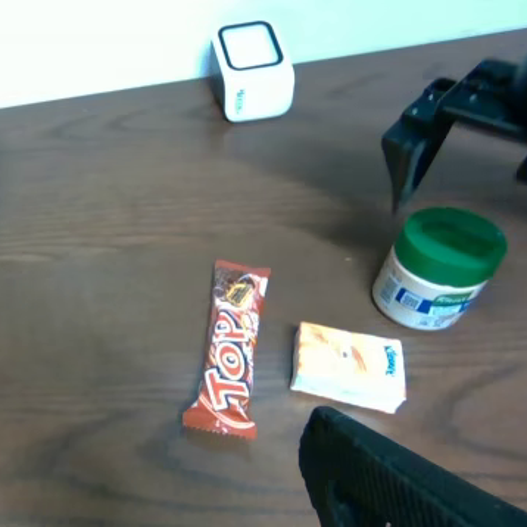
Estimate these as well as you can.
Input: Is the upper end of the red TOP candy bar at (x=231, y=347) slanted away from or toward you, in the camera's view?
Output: away
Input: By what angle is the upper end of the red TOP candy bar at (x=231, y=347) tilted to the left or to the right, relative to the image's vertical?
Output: 8° right
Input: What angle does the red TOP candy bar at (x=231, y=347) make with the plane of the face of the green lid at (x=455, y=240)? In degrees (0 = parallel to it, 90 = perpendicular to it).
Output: 1°
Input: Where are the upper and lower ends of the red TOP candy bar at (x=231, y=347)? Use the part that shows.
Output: (x=243, y=264) and (x=219, y=433)
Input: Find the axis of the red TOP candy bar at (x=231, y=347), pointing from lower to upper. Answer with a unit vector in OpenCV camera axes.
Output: (0.08, -0.76, 0.64)
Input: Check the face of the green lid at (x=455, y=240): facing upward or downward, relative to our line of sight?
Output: up
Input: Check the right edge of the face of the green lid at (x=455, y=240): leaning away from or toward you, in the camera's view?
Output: away
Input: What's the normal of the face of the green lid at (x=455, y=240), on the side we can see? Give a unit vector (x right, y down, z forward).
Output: (0.13, -0.62, -0.77)
